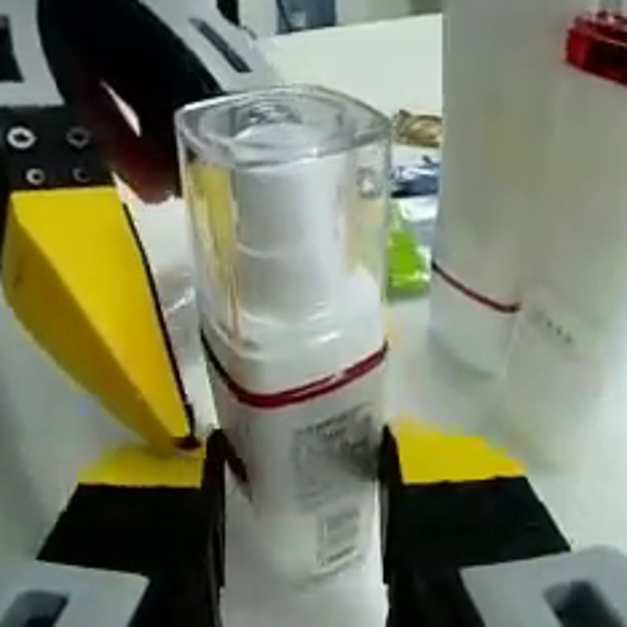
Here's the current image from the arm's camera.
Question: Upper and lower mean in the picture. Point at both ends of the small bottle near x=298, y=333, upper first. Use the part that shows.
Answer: x=275, y=88 and x=323, y=576

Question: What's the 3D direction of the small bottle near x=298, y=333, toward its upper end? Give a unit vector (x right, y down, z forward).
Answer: (-0.07, -0.86, -0.51)

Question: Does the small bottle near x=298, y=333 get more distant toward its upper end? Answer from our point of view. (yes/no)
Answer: No.

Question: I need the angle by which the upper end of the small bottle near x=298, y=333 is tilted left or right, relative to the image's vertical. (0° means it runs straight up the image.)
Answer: Left by 6°.

